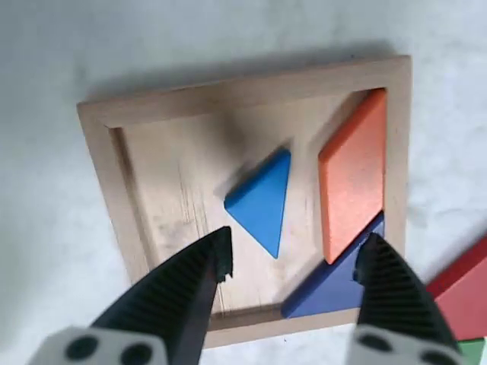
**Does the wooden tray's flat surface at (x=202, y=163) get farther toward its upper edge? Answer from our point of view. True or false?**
false

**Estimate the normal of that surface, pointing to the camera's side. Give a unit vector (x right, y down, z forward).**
x=0.08, y=0.41, z=-0.91

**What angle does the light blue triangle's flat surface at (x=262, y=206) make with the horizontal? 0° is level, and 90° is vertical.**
4°

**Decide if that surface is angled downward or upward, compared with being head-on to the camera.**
downward

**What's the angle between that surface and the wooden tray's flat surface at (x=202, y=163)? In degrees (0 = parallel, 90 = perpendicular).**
4°

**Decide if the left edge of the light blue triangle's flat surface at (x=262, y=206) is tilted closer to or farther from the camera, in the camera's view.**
closer to the camera

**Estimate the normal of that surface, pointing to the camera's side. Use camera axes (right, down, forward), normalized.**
x=0.15, y=0.40, z=-0.91

